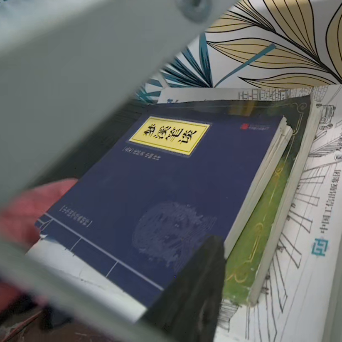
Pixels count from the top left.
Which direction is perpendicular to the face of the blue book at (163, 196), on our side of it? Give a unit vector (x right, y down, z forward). x=-0.58, y=-0.58, z=-0.58
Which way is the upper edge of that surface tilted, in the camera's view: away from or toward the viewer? away
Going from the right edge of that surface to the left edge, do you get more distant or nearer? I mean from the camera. more distant
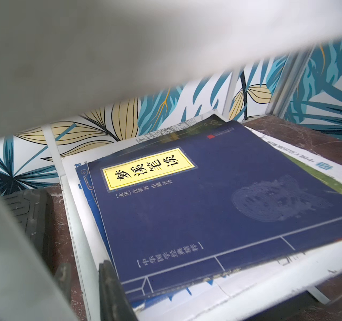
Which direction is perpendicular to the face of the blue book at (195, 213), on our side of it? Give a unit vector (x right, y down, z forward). x=0.13, y=-0.78, z=-0.61
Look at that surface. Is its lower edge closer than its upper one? yes
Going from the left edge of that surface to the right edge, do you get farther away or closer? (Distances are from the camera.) farther away
